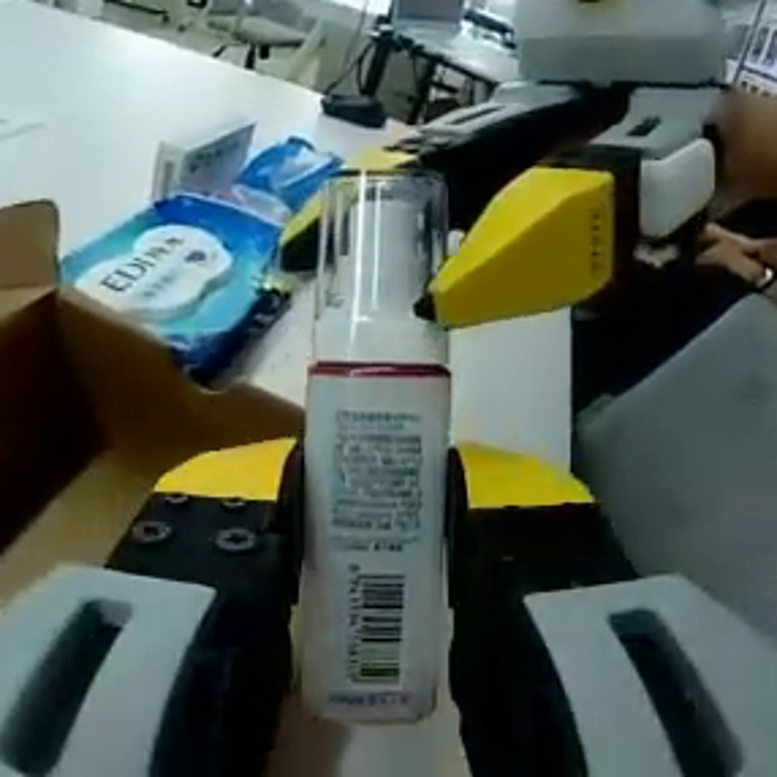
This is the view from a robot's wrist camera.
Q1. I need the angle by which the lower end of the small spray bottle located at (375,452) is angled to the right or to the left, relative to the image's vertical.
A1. left by 2 deg

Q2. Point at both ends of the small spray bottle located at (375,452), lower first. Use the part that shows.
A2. (366,722) and (383,173)

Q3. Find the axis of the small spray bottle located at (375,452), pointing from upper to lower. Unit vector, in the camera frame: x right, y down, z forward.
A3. x=-0.02, y=1.00, z=-0.03

